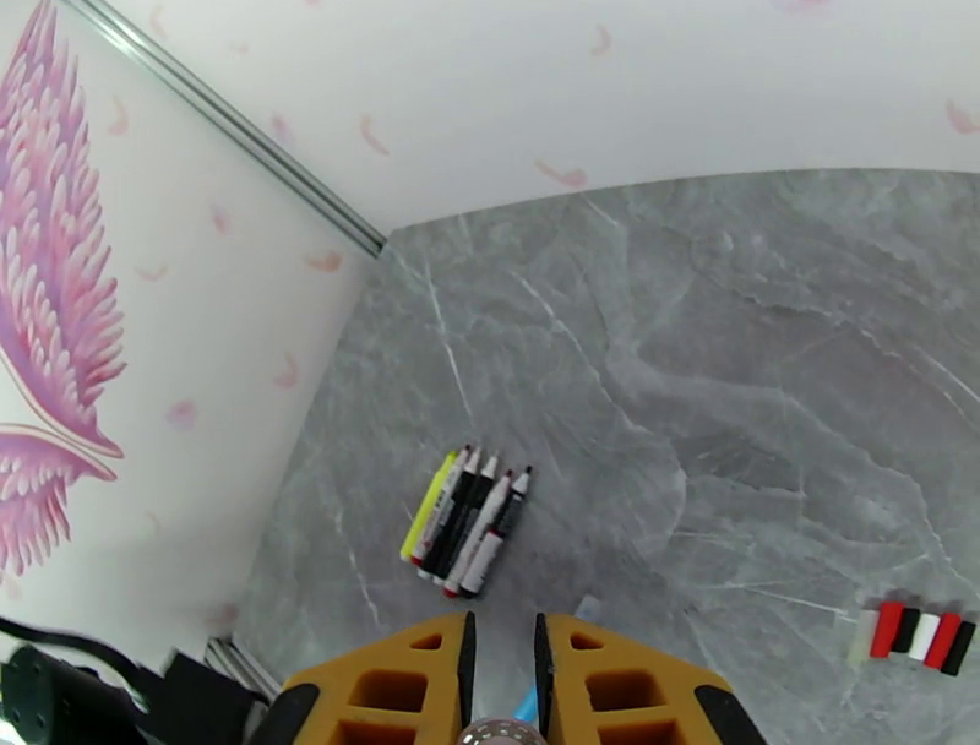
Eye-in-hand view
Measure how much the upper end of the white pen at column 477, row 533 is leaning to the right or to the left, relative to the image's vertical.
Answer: To the right by 28 deg
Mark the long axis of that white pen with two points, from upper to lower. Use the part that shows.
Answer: column 509, row 470 and column 445, row 594
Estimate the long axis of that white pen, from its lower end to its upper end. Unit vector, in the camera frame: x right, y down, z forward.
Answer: [0.46, -0.86, 0.22]
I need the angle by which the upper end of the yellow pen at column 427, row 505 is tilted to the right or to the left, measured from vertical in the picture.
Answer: To the right by 25 deg
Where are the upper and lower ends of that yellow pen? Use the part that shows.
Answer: column 453, row 450 and column 401, row 559
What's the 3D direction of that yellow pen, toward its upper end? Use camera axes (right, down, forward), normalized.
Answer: [0.42, -0.88, 0.24]
